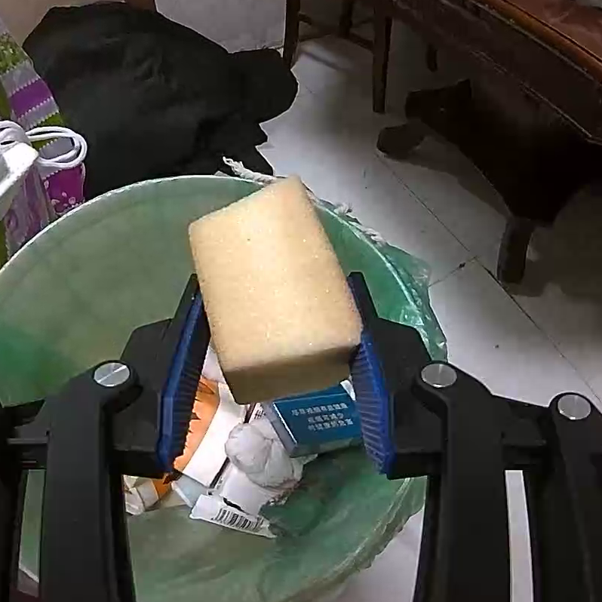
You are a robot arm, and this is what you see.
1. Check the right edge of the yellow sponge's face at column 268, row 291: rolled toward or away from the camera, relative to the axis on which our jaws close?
Toward the camera
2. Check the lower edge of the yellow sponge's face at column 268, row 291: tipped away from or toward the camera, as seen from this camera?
Toward the camera
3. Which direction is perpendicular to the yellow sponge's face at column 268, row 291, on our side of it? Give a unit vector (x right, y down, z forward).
x=-0.11, y=-0.40, z=-0.91
